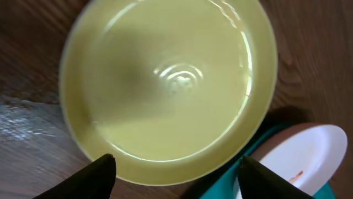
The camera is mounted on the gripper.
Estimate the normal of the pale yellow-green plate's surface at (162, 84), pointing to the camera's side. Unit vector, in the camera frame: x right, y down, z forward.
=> x=0.35, y=0.33, z=-0.88
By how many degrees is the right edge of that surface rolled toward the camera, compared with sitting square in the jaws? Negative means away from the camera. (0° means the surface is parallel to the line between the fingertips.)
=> -21
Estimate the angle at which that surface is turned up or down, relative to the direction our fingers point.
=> up by 6°
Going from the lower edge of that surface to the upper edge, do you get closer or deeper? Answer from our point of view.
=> closer
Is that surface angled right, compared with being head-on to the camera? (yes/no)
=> yes
